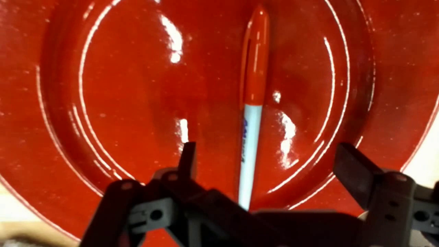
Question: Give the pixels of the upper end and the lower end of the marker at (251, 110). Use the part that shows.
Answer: (258, 4) and (245, 209)

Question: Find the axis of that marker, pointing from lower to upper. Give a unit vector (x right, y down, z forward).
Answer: x=0.00, y=-0.89, z=-0.45

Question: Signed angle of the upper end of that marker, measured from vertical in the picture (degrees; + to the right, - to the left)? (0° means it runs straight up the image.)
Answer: 4

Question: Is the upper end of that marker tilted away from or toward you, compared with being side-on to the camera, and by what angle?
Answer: 27 deg toward me.

